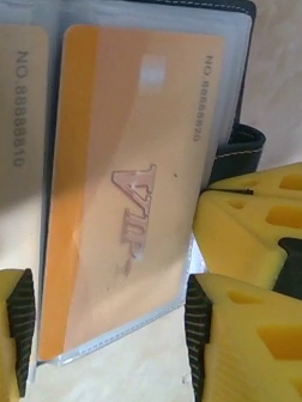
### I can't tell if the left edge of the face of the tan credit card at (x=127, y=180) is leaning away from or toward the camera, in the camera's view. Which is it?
toward

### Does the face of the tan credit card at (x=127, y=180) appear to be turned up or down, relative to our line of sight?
down

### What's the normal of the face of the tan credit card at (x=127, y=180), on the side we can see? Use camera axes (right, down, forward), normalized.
[0.69, 0.36, -0.63]

